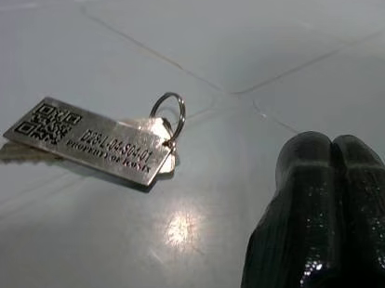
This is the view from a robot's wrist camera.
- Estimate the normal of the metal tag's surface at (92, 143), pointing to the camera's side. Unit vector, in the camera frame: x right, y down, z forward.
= (0.06, -0.67, -0.74)
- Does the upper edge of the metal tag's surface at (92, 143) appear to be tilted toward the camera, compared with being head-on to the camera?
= nope
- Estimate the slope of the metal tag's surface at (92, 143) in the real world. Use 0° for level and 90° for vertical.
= 6°
